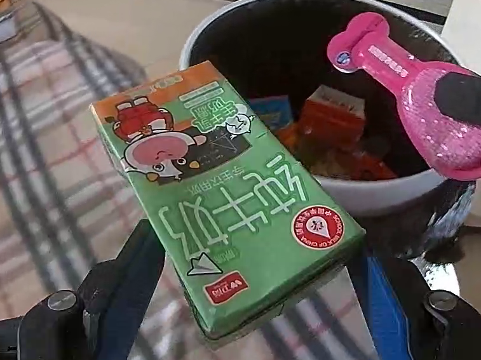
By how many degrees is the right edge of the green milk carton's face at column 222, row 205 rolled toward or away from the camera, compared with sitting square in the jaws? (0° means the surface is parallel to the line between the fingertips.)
Away from the camera by 3 degrees.

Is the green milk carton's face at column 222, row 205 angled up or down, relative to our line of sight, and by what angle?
Up by 29 degrees.

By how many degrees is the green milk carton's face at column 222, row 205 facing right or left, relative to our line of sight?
Right by 1 degree.

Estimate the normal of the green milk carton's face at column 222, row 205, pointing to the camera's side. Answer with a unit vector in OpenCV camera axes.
x=0.05, y=-0.54, z=-0.84

